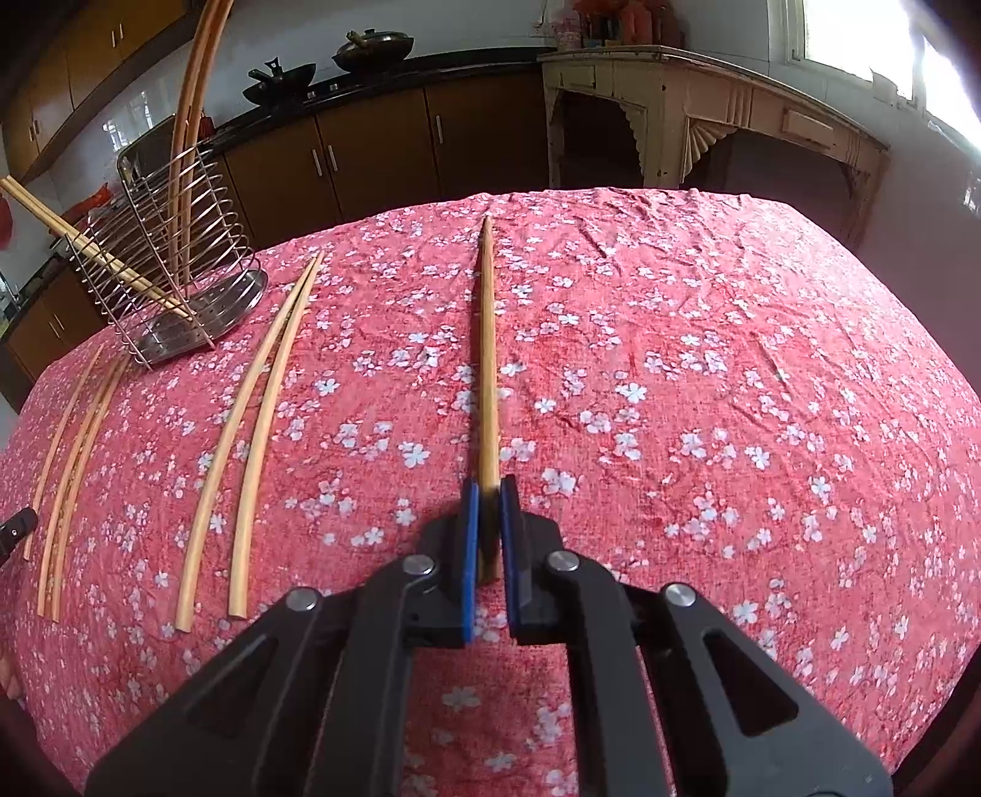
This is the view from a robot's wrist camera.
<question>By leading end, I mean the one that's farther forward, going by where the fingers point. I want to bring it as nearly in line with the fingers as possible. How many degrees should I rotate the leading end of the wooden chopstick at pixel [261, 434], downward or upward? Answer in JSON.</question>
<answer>{"turn": "down", "degrees": 35}</answer>
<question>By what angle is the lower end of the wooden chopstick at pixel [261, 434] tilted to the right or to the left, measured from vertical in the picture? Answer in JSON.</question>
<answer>{"direction": "left", "degrees": 13}</answer>
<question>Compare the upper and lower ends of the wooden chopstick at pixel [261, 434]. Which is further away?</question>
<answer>upper</answer>
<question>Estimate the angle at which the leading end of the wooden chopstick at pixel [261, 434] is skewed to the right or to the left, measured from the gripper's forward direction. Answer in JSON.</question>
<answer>{"direction": "left", "degrees": 11}</answer>
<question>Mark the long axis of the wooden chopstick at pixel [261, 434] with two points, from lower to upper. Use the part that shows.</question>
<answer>[237, 617] and [319, 259]</answer>
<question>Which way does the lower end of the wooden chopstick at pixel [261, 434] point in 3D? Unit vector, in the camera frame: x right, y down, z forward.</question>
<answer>(0.16, 0.75, -0.64)</answer>
